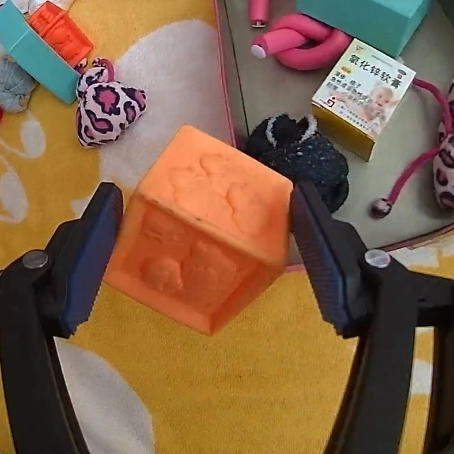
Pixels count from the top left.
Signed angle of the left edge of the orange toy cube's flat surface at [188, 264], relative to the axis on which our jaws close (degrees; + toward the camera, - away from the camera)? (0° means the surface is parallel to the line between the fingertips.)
-14
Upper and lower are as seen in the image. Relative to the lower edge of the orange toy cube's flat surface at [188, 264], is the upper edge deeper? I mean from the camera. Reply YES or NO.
NO
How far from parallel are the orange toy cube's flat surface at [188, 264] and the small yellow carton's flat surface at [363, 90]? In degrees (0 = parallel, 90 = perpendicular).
31 degrees
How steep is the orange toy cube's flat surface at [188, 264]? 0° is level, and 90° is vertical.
32 degrees
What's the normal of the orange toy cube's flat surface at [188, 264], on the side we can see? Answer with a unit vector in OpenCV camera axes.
[-0.18, 0.45, -0.88]
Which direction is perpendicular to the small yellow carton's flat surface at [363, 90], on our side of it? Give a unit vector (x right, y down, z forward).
[-0.29, -0.08, -0.95]
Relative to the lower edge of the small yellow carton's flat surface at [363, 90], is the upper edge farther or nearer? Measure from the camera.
Farther
